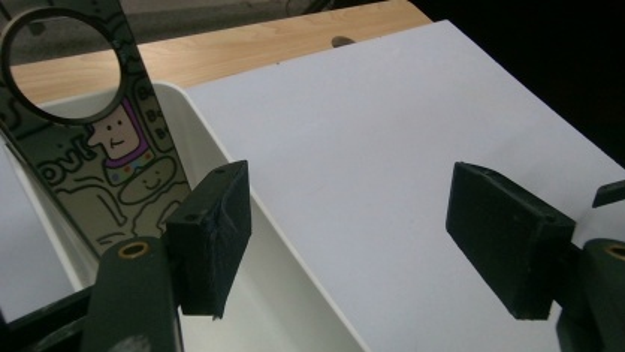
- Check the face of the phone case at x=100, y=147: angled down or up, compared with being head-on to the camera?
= down
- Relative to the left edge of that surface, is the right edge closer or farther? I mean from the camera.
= farther
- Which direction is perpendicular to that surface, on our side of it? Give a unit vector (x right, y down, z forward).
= (0.86, 0.26, -0.43)
